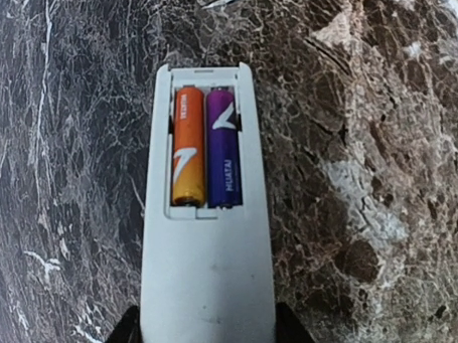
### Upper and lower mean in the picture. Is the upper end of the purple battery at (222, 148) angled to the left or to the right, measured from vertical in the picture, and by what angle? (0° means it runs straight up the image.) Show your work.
Ends: upper (220, 89); lower (224, 207)
Result: Left by 2 degrees.

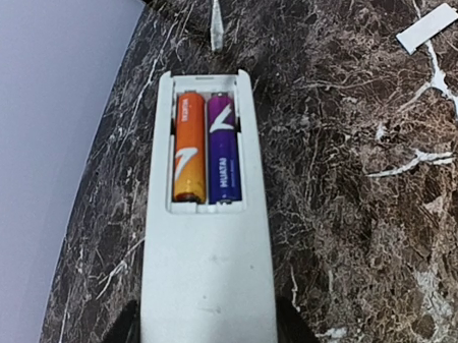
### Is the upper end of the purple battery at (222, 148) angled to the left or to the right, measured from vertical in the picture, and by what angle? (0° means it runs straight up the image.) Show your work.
Ends: upper (219, 93); lower (225, 202)
Result: Left by 3 degrees.

